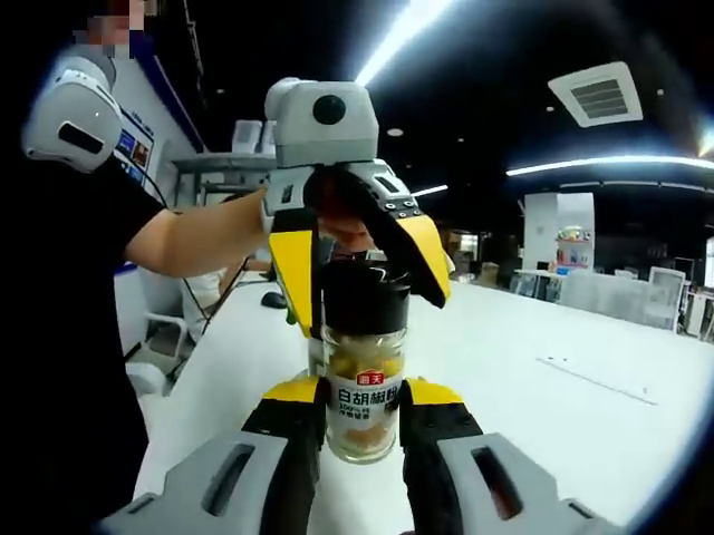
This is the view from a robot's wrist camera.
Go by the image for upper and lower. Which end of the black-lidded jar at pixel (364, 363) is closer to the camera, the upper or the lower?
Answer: The upper end
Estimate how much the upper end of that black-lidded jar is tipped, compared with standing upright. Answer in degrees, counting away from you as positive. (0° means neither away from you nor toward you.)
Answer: 0
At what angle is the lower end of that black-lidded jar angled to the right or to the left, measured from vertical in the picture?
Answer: 2 degrees to the left
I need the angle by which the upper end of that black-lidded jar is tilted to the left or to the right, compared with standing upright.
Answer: 1 degree to the left
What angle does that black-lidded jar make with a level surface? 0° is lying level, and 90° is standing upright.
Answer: 89 degrees
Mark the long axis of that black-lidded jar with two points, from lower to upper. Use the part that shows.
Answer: (360, 463) and (367, 261)
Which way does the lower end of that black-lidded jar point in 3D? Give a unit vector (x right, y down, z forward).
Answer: [-0.02, 0.99, 0.10]
